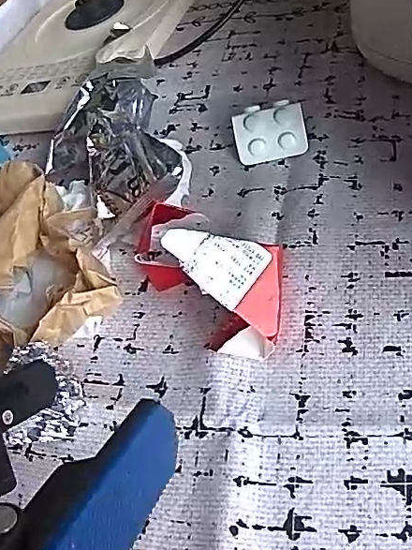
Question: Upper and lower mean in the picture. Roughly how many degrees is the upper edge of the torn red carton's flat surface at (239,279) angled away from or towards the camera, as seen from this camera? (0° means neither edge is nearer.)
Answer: towards the camera by 5°

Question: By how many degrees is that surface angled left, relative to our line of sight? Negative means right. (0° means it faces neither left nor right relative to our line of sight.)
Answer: -11

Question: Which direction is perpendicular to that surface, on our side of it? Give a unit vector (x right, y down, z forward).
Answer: (0.13, 0.08, -0.99)

